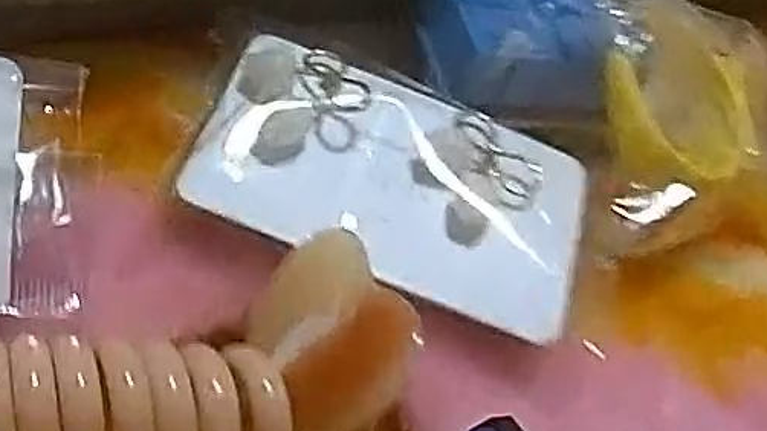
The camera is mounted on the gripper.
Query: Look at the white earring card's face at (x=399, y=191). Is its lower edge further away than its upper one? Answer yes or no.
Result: No
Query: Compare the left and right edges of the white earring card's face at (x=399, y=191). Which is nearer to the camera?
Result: Left
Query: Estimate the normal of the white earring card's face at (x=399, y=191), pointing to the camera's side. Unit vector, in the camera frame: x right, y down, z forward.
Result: (0.27, -0.51, -0.81)
